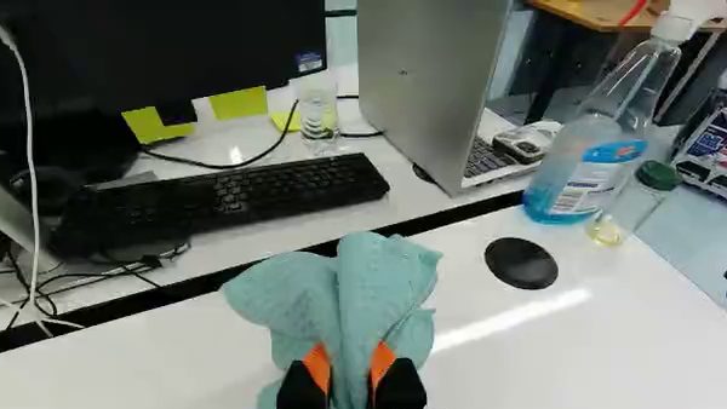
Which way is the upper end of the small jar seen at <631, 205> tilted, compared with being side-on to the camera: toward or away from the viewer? Toward the viewer.
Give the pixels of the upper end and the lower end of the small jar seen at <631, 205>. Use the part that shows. <668, 165> and <597, 241>
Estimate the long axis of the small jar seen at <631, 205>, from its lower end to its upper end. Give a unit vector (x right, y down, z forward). (-0.03, -0.75, -0.67)
